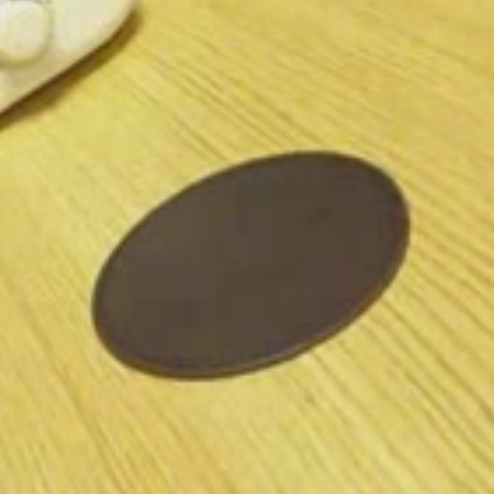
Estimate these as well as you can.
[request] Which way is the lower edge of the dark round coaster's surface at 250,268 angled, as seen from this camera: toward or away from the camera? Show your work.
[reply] Normal (right, down, forward): x=-0.23, y=-0.72, z=-0.66
Result: toward
